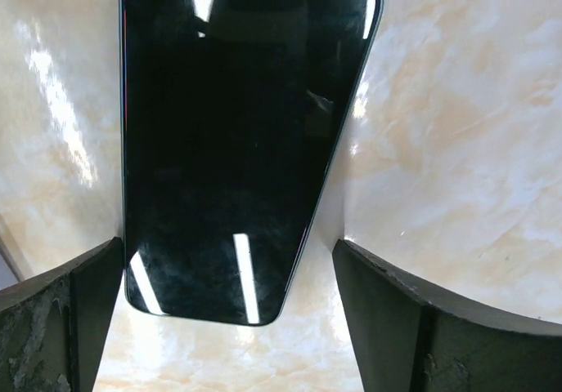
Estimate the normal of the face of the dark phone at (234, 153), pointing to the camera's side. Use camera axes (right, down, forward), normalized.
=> [0.08, 0.49, -0.87]
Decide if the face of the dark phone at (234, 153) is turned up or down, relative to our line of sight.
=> Down.
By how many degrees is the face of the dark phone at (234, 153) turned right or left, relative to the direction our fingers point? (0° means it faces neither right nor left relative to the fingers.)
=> 2 degrees left.
